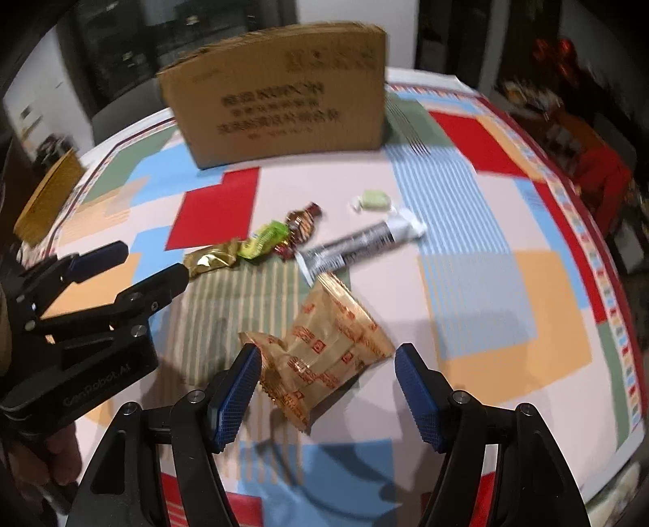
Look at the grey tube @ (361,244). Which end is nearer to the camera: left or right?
Left.
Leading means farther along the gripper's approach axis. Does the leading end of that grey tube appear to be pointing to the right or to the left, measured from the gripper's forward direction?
Right.
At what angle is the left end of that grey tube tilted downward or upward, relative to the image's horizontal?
Down by 23°.
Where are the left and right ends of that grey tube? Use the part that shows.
(299,271) and (423,218)
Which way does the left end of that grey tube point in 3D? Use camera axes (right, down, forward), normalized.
[-0.90, 0.40, -0.17]
